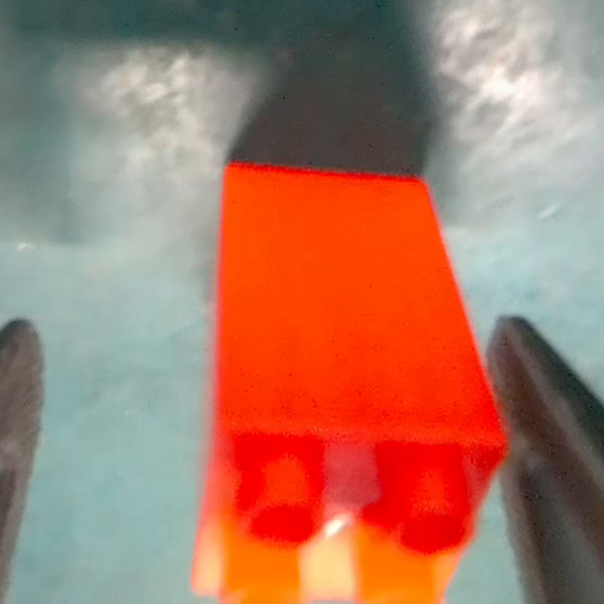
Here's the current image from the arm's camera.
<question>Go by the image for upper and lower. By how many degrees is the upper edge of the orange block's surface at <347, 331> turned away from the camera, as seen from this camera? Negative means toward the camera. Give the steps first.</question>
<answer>Normal (right, down, forward): (0.15, -0.62, -0.77)
Result: 38</answer>
